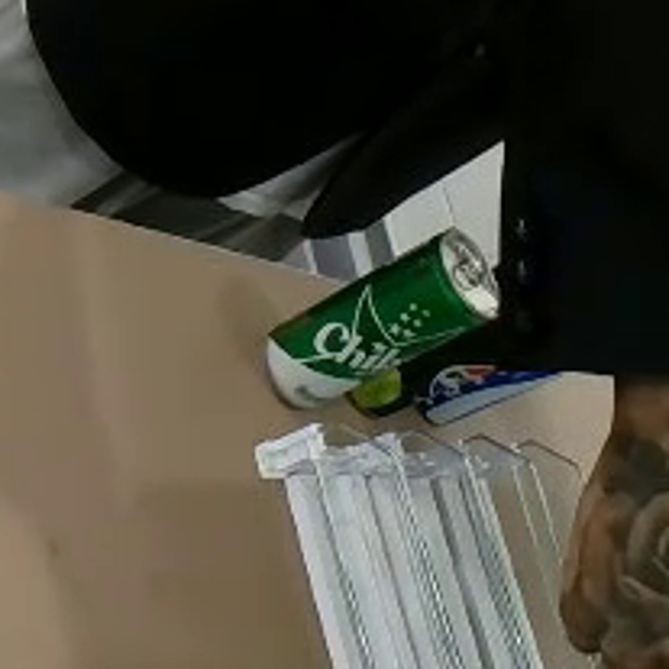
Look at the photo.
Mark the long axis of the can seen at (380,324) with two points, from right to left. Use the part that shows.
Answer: (489,269) and (272,379)
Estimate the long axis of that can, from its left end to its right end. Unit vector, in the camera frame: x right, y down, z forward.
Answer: x=0.76, y=-0.39, z=-0.52
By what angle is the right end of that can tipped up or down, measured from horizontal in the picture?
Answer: up by 27 degrees
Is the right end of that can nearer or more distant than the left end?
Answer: nearer
